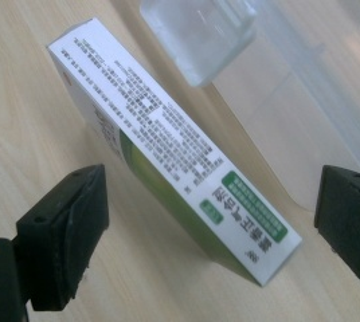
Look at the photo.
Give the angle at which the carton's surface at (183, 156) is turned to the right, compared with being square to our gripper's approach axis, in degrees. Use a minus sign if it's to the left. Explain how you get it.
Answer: Normal (right, down, forward): (0.12, -0.19, -0.98)
Fingers: (0.01, -0.29, 0.96)
Result: 8
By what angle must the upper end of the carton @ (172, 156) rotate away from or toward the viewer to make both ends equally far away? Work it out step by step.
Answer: Ends: upper (64, 31); lower (276, 275)
Axis, lower to upper (right, down, forward): (-0.66, -0.75, 0.03)
Result: turn it toward the viewer by 5 degrees
